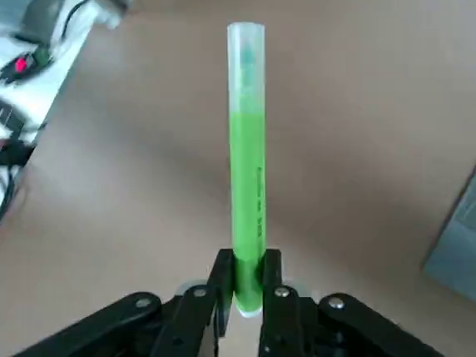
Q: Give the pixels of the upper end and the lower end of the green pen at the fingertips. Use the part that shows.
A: (x=246, y=22) and (x=249, y=315)
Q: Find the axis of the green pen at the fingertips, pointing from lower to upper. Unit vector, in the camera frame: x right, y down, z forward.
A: x=-0.02, y=-0.98, z=-0.21
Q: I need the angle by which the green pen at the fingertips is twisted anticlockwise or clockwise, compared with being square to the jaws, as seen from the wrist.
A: 0°
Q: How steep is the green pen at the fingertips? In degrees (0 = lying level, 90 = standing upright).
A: 9°
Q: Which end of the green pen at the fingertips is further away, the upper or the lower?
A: The lower end
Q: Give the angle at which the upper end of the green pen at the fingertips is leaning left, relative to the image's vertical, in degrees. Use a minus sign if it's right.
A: 1
